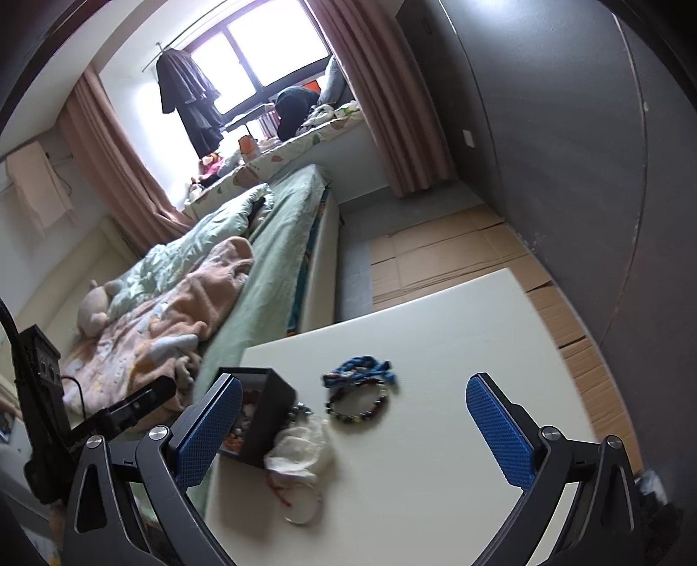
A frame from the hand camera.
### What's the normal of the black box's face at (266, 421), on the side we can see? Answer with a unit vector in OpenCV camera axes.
x=0.90, y=-0.18, z=-0.40

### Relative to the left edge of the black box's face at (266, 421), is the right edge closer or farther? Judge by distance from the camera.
farther

